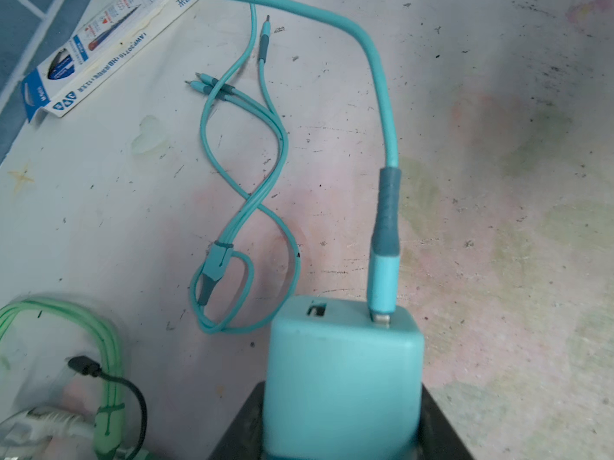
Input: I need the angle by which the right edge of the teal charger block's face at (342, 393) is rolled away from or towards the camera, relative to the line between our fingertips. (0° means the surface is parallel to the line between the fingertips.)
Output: Towards by 5 degrees.
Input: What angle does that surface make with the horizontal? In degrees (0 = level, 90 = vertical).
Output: 15 degrees.
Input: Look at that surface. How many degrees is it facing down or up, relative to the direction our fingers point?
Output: Up by 28 degrees.
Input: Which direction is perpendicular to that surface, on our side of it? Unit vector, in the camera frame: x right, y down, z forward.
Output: x=-0.18, y=0.00, z=-0.98
